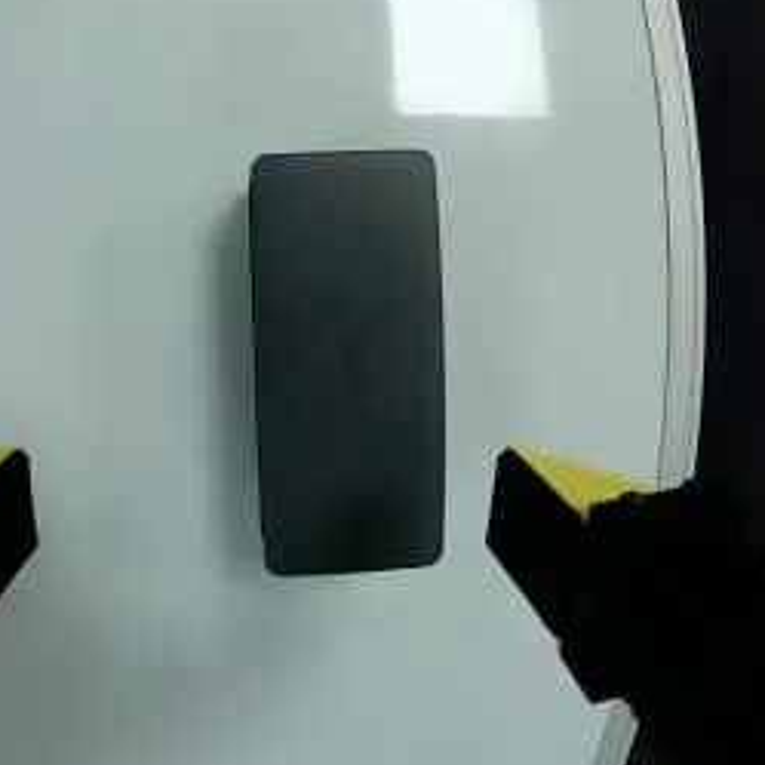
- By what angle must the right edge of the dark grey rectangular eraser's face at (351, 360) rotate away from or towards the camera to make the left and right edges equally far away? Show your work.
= Normal (right, down, forward): (0.16, 0.13, -0.98)
Result: turn it towards the camera by 6°
